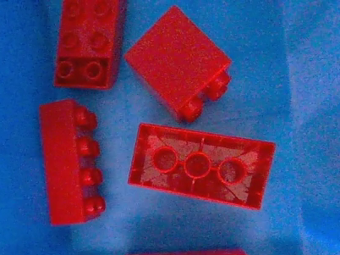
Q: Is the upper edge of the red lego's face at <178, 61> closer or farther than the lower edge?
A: Farther.
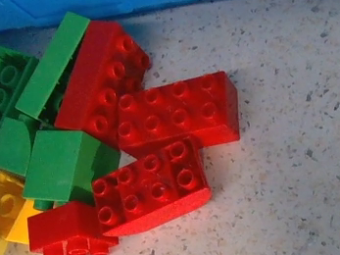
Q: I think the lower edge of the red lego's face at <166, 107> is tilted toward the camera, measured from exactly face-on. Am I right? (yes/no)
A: Yes.
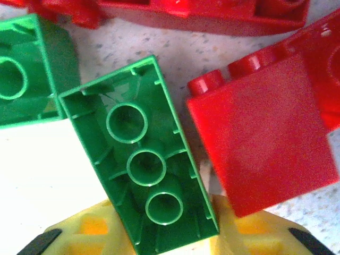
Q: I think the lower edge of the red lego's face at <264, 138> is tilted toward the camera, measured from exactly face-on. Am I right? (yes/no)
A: No.
